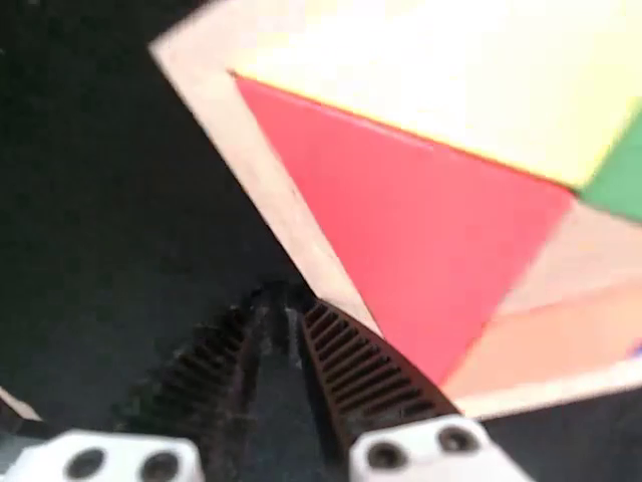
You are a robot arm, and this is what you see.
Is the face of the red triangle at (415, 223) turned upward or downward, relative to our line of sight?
Down
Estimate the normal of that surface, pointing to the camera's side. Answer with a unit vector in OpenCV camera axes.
[-0.02, 0.53, -0.85]
